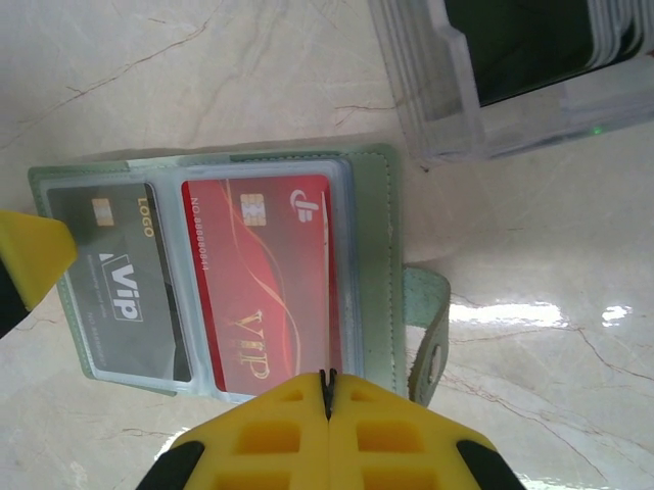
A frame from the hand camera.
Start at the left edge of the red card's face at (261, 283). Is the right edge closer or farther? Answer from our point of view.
Closer

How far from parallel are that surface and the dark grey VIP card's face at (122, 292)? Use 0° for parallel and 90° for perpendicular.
5 degrees

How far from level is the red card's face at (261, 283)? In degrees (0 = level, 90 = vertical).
3 degrees

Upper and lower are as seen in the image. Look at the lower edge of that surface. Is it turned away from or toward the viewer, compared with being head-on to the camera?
Away from the viewer

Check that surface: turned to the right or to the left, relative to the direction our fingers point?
To the left

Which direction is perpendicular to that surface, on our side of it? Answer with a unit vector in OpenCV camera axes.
x=-0.24, y=0.27, z=-0.93

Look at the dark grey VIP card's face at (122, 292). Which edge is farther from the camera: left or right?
The left edge

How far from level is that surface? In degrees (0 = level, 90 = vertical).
3 degrees

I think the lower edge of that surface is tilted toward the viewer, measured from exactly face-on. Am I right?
Nope

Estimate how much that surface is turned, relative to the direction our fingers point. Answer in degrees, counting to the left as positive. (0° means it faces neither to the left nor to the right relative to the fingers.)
20

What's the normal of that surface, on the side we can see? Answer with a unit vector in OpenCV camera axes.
x=-0.33, y=0.28, z=-0.90

